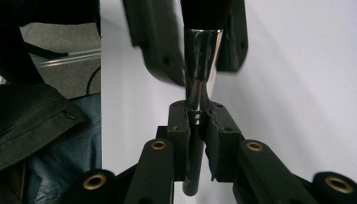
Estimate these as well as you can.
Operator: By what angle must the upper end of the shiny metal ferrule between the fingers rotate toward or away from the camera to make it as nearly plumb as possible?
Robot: turn it toward the camera by 20°
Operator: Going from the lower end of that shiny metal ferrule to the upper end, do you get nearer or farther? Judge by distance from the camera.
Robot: nearer
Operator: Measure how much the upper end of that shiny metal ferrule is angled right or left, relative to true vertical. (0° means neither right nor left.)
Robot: left by 1°
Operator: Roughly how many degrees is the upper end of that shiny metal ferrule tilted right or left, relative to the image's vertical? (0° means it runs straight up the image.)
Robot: right by 4°
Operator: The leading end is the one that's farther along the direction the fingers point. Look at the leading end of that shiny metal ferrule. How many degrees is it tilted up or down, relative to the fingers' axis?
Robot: down by 70°
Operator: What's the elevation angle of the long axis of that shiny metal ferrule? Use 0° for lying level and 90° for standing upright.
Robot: 70°
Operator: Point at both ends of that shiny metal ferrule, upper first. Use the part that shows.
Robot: (202, 29) and (195, 123)
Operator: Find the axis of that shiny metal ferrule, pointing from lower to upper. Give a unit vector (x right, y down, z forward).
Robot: (0.00, -0.79, -0.62)
